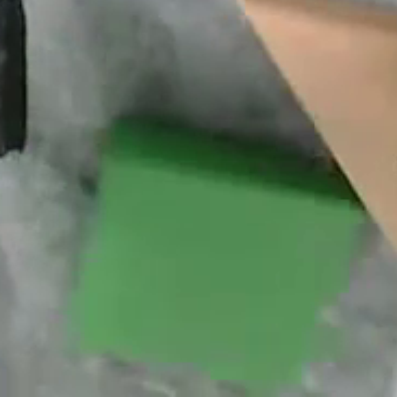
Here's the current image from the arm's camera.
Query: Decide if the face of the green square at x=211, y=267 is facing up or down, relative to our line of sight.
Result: Down.
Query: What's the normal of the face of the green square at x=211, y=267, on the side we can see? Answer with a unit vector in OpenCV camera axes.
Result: (-0.01, 0.70, -0.72)
